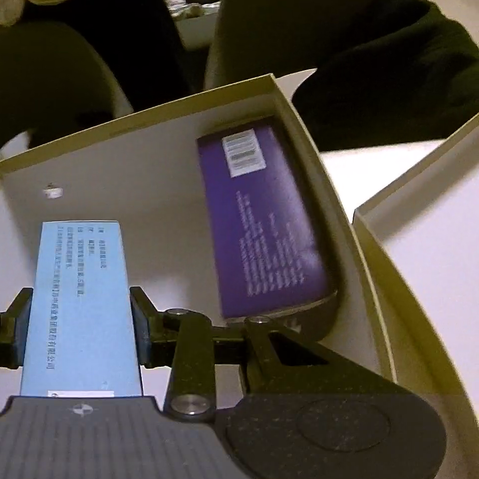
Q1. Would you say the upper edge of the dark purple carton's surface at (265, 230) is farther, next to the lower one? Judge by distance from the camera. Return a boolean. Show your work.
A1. Normal (right, down, forward): x=-0.15, y=-0.51, z=-0.85
Result: True

